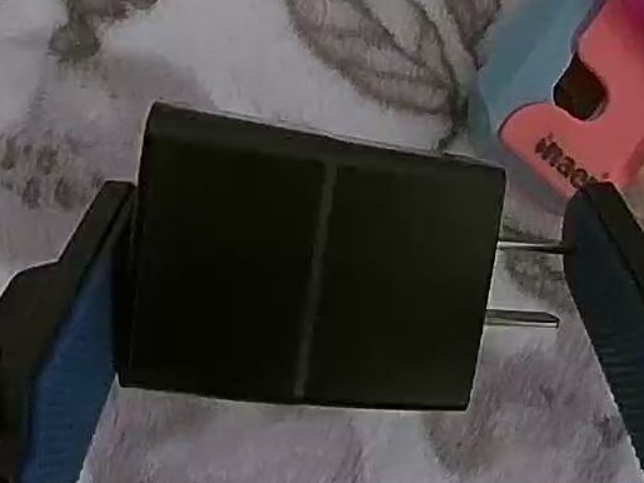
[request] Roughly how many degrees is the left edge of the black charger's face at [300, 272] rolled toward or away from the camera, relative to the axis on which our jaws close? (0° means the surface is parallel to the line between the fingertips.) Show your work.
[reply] Normal (right, down, forward): x=0.11, y=0.21, z=-0.97
Line between the fingertips: x=1.00, y=0.01, z=-0.02
Result: 8° toward the camera.
